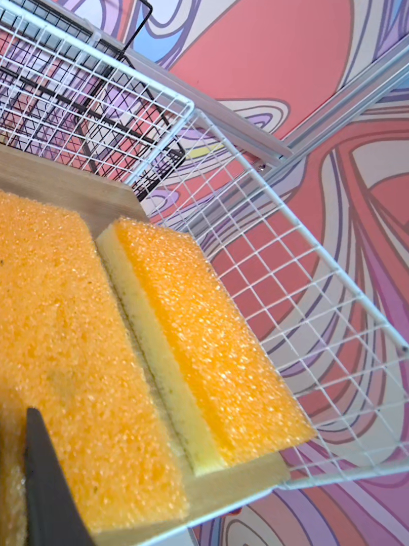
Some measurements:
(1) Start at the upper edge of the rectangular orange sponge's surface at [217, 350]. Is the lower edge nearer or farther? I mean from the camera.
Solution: Nearer
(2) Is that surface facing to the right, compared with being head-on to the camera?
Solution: Yep
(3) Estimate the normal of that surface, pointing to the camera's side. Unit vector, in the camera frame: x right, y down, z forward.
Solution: (0.71, -0.55, -0.44)
